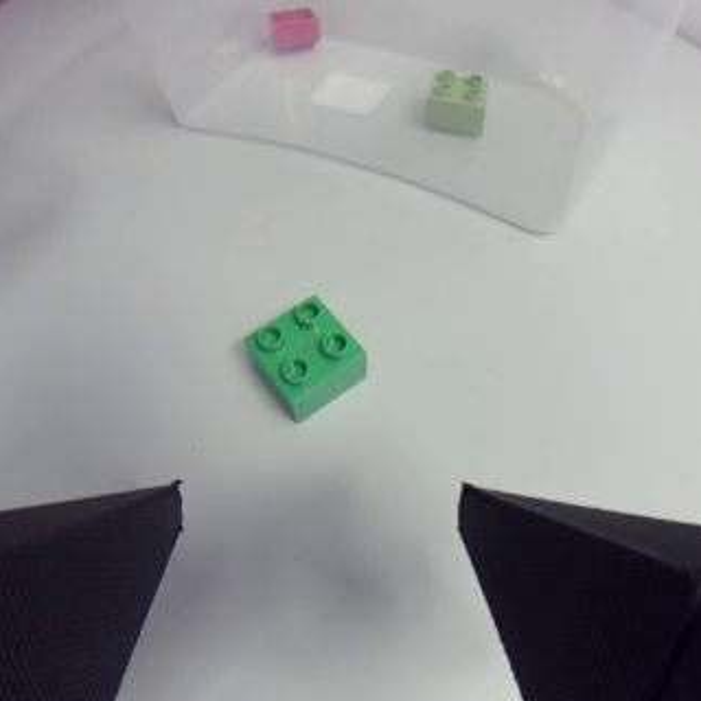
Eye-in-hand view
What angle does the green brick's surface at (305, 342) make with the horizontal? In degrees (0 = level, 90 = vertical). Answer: 1 degree.
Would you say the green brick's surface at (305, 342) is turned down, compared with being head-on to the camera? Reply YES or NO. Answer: NO
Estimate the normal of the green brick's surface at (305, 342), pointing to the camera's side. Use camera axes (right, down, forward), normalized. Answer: (-0.03, -0.47, -0.88)
